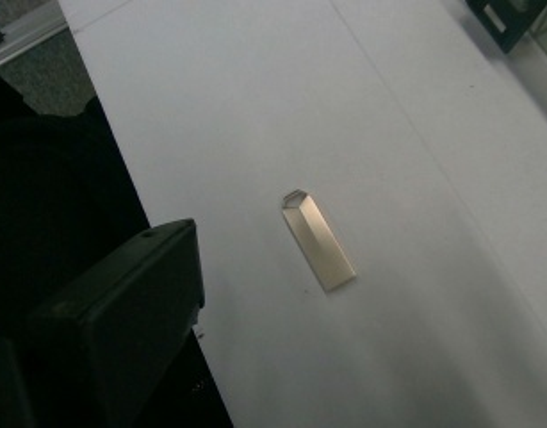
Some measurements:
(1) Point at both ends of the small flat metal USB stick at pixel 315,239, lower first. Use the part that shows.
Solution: 340,286 and 291,192
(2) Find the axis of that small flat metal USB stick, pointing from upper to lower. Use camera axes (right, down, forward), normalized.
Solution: [0.42, 0.85, -0.32]
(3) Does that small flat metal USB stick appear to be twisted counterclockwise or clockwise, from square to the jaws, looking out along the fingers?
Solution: counterclockwise
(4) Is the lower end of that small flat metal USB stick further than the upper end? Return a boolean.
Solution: false
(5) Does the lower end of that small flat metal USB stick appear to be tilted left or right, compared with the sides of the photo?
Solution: right
